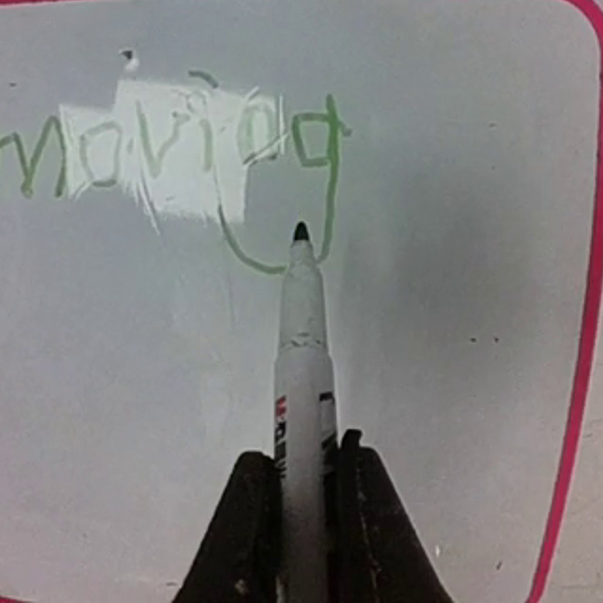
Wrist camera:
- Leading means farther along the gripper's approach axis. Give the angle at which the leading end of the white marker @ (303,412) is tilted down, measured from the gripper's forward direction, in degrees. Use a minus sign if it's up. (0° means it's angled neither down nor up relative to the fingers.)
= 0
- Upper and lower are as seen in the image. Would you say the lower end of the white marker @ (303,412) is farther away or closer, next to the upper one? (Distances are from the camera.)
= closer
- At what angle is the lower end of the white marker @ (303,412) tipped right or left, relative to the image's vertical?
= 0°
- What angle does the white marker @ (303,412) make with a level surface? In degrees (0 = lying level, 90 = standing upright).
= 17°
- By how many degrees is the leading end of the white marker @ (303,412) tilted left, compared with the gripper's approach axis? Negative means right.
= 0
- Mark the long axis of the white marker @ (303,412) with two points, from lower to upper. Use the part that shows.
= (304,602) and (302,222)
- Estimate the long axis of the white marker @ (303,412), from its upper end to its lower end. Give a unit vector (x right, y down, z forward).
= [0.00, 0.64, -0.77]
